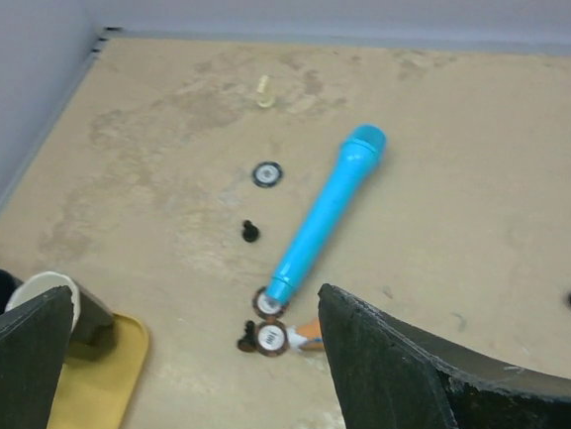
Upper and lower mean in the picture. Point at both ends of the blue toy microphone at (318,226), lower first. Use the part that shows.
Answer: (263,318) and (378,128)
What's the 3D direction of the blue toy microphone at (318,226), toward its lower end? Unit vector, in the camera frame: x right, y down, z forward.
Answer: [-0.49, 0.80, -0.34]
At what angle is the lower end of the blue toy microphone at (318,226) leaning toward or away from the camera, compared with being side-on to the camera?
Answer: toward by 22 degrees
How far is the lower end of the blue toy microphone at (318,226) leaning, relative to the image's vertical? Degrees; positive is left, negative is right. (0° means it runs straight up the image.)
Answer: 31
